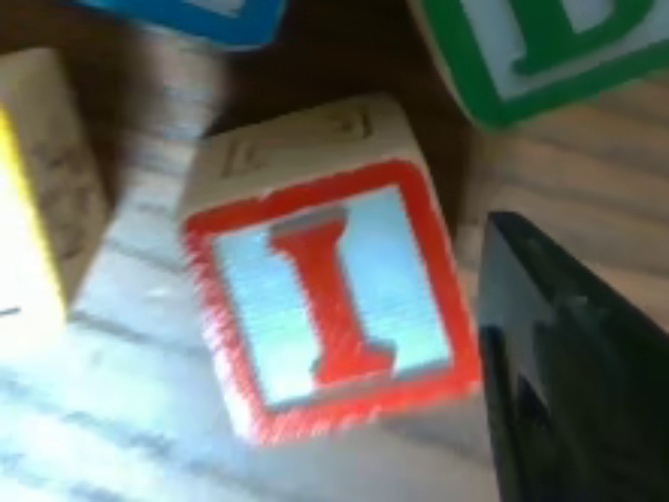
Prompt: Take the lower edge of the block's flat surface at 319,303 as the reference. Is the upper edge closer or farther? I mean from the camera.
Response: Closer.

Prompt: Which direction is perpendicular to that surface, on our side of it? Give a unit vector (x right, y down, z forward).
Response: x=0.03, y=0.40, z=-0.92

